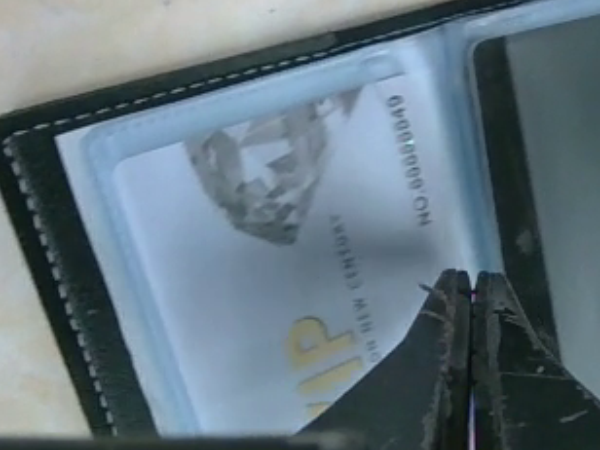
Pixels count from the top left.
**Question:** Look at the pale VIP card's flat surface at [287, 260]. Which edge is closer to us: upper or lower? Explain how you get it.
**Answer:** Normal (right, down, forward): [0.23, 0.23, -0.94]
Result: Upper

